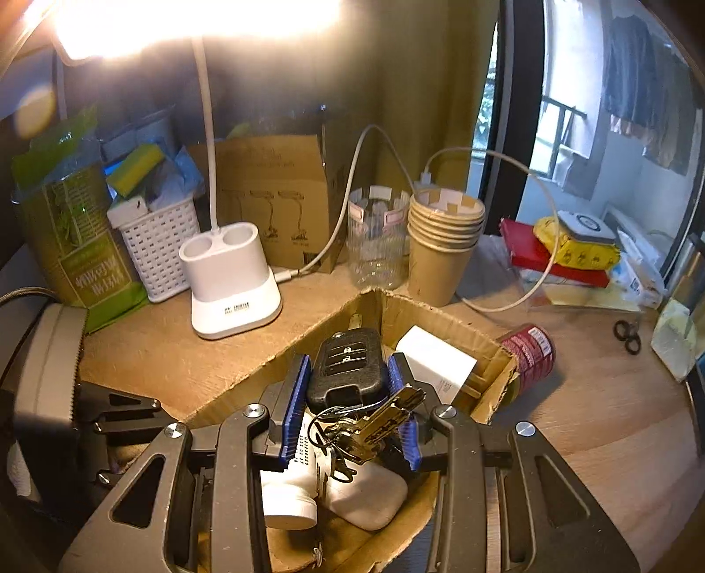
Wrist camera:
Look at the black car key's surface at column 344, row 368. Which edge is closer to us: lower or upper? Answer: lower
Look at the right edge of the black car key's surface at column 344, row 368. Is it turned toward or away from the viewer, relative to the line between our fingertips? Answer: toward
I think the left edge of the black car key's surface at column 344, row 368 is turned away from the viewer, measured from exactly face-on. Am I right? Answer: yes
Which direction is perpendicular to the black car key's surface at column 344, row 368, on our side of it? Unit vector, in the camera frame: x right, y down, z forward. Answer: x=-0.17, y=-0.93, z=-0.32
